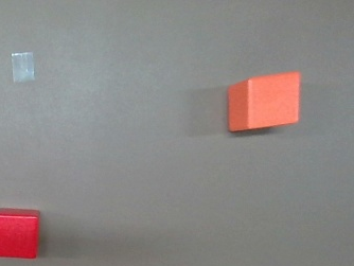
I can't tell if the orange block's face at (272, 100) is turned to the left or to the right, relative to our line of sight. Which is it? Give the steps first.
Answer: Normal (right, down, forward): x=0.29, y=0.05, z=-0.96
Result: Right.
